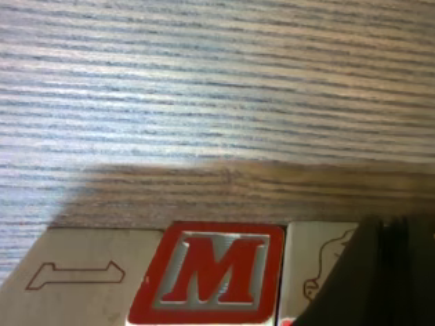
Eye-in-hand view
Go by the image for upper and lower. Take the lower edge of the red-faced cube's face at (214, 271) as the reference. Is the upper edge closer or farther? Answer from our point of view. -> farther
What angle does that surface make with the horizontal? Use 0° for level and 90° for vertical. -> 89°
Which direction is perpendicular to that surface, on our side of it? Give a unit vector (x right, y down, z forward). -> [-0.06, -0.82, -0.57]
